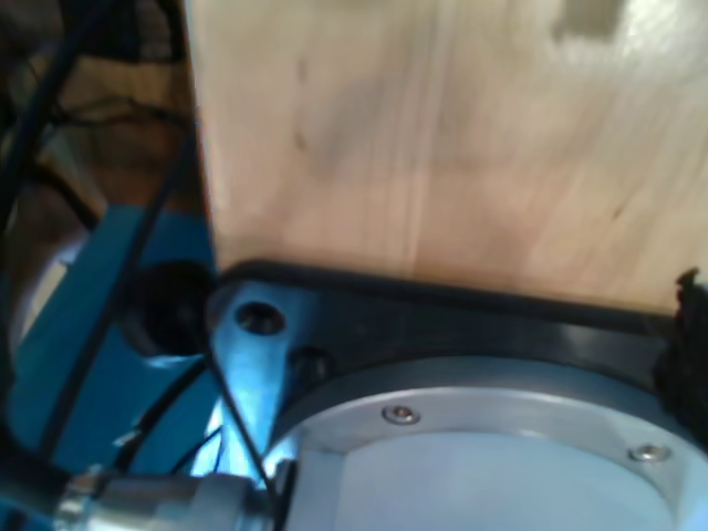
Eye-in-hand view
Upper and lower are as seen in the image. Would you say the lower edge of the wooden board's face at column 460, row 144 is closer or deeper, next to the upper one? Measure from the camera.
Deeper
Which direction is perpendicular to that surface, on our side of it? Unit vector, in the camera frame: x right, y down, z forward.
(-0.14, 0.66, -0.74)
